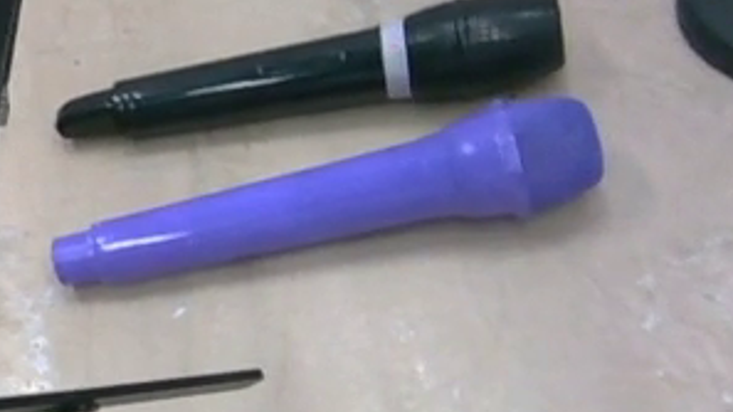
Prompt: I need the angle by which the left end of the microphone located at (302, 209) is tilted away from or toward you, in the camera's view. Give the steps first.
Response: Ends: left (53, 264); right (600, 143)
Axis, right to left (right, down, forward): x=-0.97, y=0.22, z=0.08
Result: Away from me by 8 deg

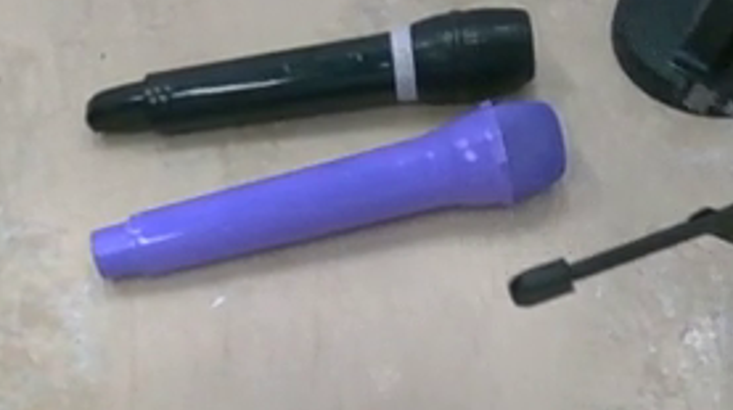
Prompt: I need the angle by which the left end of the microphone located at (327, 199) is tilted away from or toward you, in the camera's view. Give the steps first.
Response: Ends: left (94, 258); right (564, 140)
Axis, right to left (right, down, forward): x=-0.97, y=0.24, z=0.05
Result: Away from me by 5 deg

